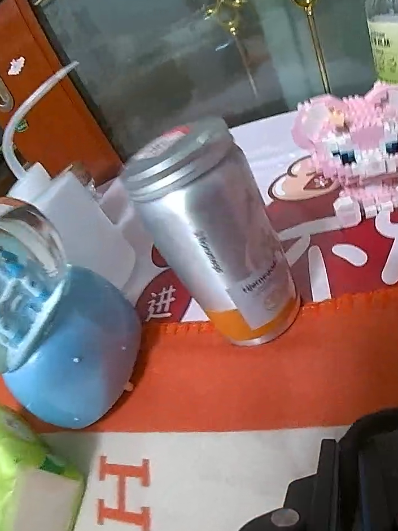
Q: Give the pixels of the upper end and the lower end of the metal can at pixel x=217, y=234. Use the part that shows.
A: x=170, y=130 and x=270, y=339
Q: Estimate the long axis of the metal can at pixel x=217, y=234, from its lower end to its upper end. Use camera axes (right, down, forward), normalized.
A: (-0.44, -0.76, -0.48)
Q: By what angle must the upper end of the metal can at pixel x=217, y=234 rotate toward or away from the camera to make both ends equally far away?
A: Turn it 29 degrees away from the camera.
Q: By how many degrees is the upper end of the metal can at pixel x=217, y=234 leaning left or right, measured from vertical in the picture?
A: 26 degrees left.
